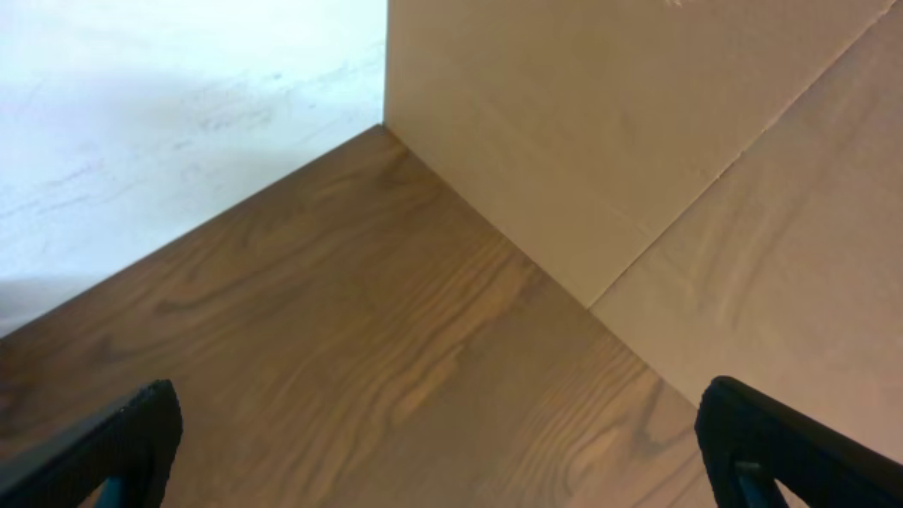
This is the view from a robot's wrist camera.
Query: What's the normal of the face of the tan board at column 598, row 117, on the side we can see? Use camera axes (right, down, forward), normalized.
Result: x=-0.72, y=0.55, z=-0.43
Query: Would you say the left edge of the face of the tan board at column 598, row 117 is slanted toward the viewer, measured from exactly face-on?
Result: no
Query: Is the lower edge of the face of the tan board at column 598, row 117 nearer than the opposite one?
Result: no
